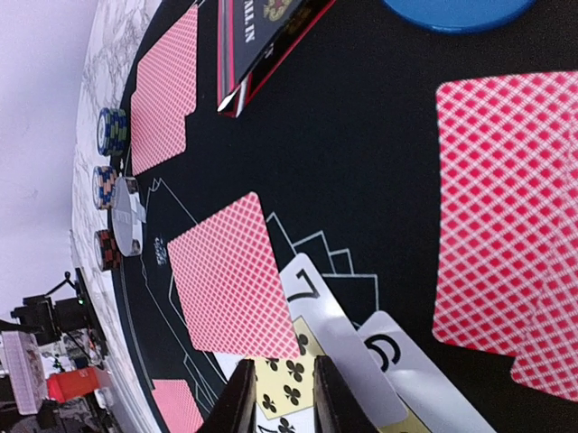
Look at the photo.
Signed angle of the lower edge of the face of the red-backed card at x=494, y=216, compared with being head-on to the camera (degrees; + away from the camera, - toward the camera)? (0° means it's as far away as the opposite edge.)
5
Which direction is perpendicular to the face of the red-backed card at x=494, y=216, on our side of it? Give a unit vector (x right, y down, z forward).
(-0.69, 0.09, -0.71)
